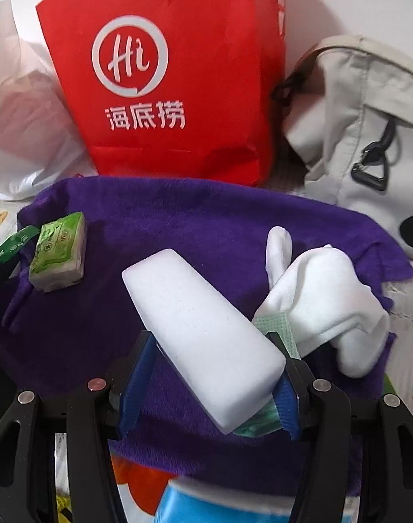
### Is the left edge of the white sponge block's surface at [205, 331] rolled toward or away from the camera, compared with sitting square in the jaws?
Away.

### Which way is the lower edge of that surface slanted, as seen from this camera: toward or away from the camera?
Toward.

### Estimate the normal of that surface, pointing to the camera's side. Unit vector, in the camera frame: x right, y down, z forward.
(-0.14, -0.67, -0.73)

